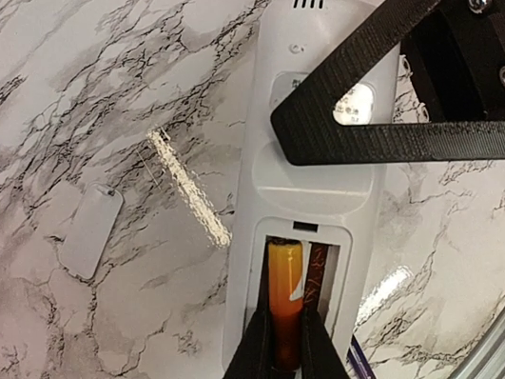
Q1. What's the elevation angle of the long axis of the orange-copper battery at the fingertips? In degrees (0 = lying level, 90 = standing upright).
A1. 18°

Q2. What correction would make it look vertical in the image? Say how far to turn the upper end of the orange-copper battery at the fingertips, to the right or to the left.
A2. Turn it to the right by 2°

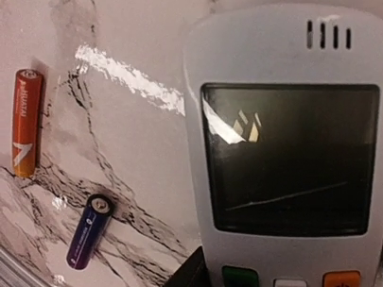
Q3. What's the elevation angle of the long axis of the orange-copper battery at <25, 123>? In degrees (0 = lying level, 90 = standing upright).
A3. 1°

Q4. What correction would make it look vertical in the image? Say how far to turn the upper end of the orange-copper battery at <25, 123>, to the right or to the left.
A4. Turn it to the left by 3°

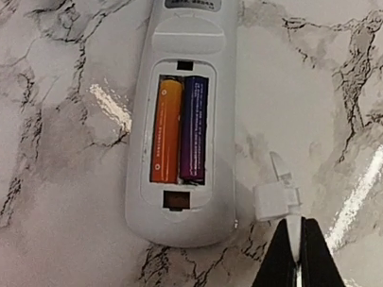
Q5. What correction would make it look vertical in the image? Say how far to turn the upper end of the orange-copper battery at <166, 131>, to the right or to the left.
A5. Turn it to the left by 7°

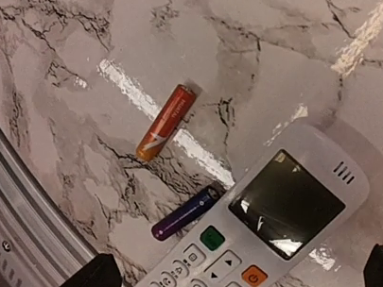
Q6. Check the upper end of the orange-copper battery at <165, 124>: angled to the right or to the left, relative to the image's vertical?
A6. To the right

